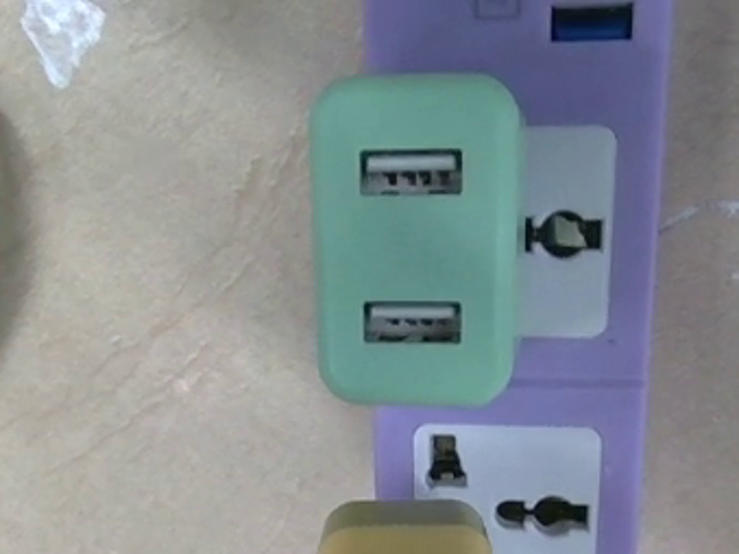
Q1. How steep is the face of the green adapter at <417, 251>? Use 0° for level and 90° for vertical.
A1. 3 degrees

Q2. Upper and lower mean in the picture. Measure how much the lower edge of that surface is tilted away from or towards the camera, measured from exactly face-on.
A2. Away by 2 degrees

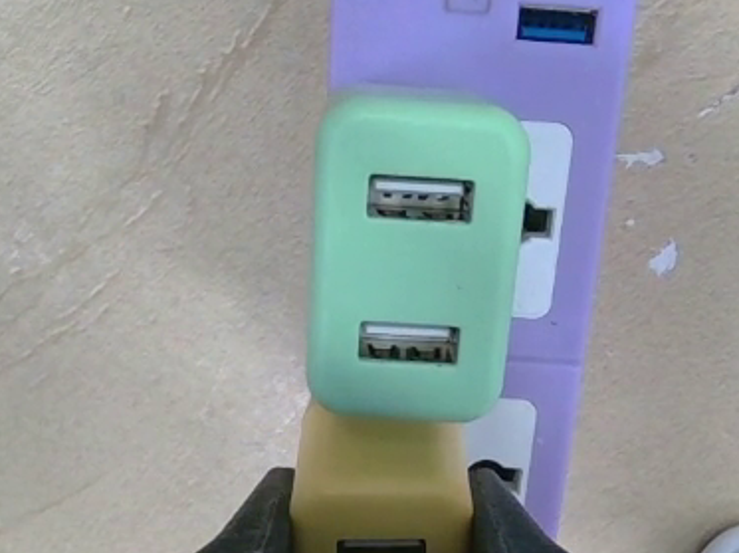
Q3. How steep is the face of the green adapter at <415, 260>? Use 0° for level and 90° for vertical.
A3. 2 degrees

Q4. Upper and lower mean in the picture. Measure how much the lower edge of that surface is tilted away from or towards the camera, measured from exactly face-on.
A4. Away by 15 degrees

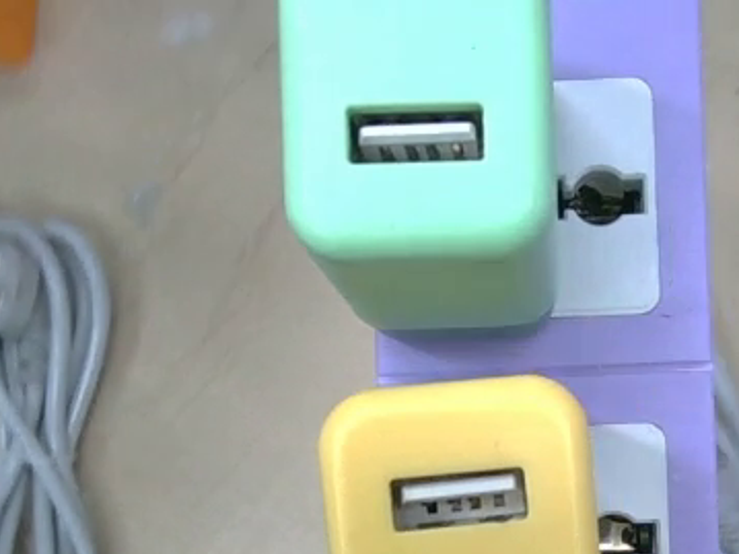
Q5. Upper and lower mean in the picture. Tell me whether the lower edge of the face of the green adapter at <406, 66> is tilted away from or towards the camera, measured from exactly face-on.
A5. Towards

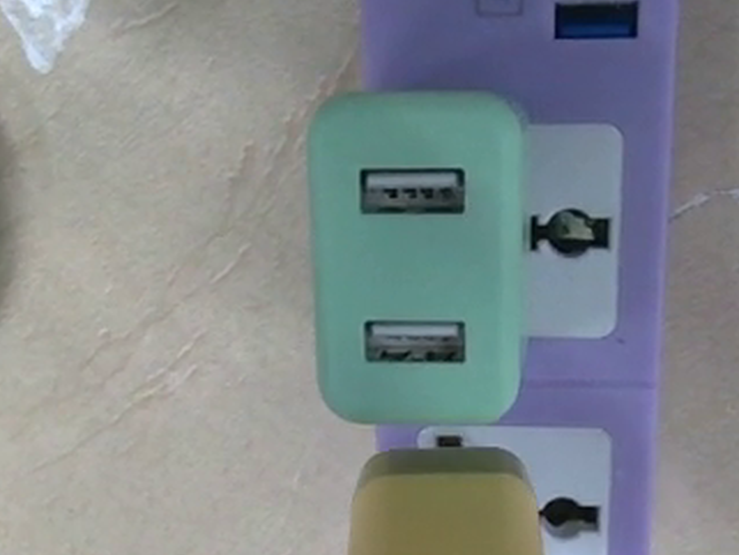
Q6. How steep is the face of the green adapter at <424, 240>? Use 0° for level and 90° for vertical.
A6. 11 degrees

